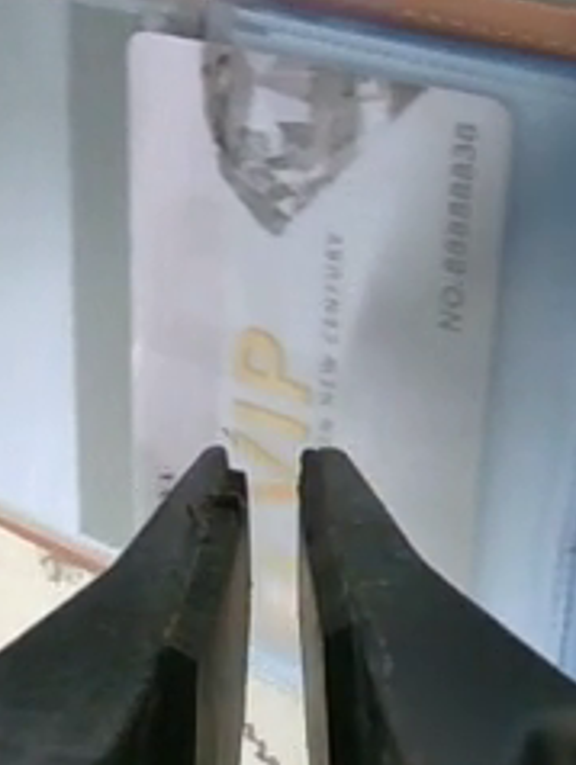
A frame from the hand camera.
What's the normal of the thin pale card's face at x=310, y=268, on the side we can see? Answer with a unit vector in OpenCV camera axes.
(-0.62, 0.28, -0.74)
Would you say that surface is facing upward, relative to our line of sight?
no
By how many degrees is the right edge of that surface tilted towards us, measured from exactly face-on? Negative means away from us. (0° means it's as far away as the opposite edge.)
38
